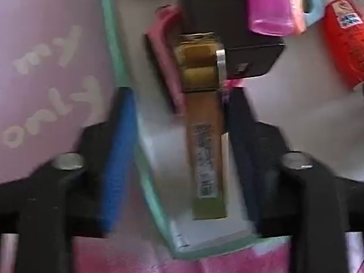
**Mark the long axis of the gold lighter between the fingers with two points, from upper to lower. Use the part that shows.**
[197, 33] and [208, 219]

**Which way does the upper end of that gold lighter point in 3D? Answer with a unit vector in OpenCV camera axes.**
(-0.07, -0.90, -0.44)

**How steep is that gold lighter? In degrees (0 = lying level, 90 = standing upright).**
38 deg

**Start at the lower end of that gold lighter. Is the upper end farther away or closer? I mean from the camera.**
closer

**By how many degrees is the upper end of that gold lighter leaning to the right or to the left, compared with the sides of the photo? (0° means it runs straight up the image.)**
to the left by 3 deg

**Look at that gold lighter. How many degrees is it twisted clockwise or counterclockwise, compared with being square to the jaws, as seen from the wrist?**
counterclockwise by 5 deg

